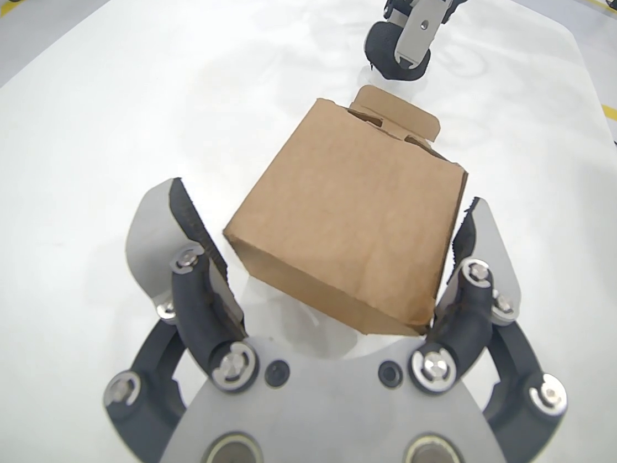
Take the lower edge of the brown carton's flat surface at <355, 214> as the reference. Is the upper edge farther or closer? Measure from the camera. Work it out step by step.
Normal (right, down, forward): (0.08, -0.36, -0.93)
Result: Farther.
